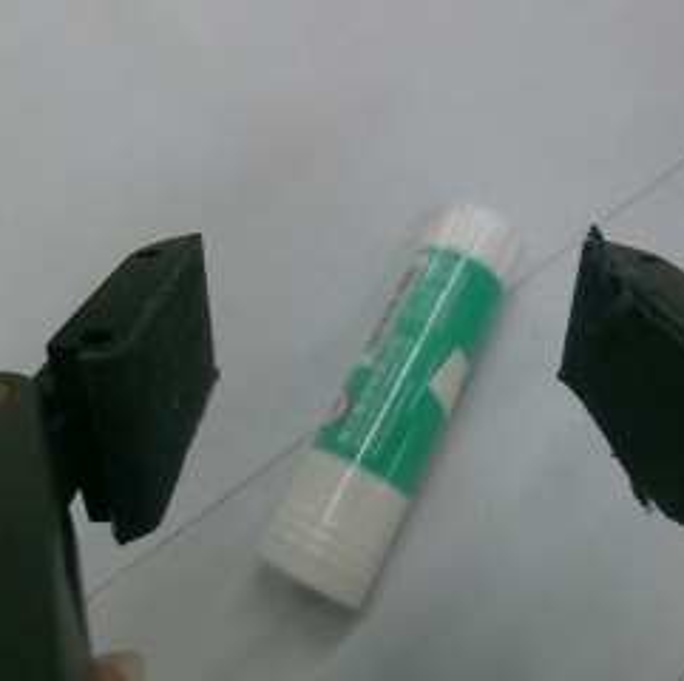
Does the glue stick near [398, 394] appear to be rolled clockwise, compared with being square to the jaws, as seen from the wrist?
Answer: yes
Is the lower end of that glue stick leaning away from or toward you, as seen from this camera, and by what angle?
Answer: toward by 18°
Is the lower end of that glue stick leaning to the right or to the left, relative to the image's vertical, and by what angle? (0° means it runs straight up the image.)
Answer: left by 27°
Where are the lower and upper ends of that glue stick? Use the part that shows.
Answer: [303, 583] and [489, 211]
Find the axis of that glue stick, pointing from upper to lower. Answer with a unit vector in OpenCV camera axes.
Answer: x=-0.46, y=0.83, z=-0.31
